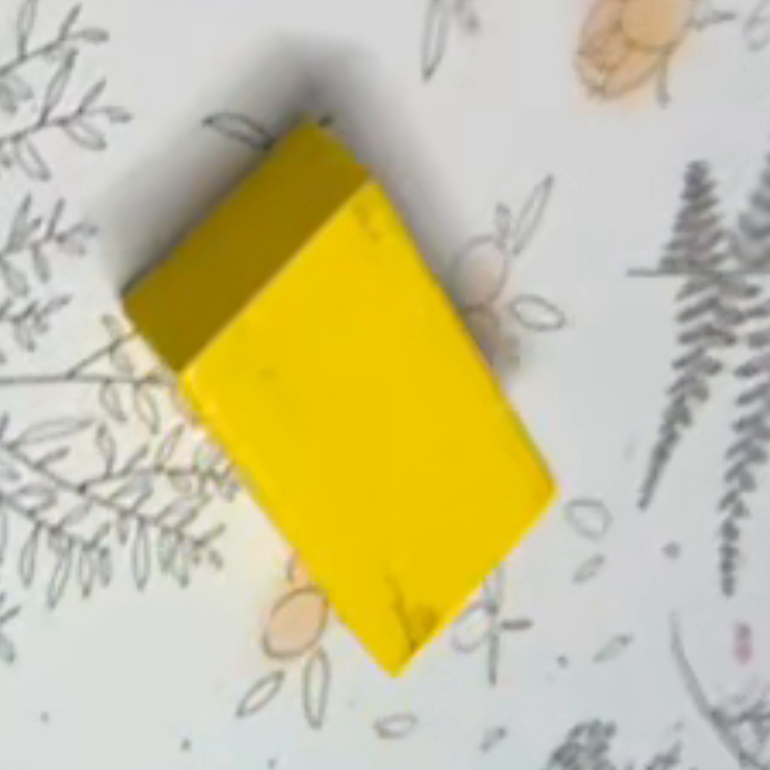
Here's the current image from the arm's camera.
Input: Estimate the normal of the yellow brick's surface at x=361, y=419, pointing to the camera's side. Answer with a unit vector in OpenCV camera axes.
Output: (0.58, 0.47, -0.67)
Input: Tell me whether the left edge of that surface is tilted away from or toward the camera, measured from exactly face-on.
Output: Toward the camera
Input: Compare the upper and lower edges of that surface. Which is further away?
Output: The lower edge
